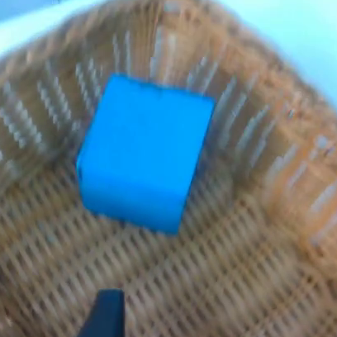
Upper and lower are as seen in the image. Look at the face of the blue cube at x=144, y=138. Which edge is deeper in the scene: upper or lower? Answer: upper
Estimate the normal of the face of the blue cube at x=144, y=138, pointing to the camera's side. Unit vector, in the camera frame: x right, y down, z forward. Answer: [0.05, -0.44, -0.90]
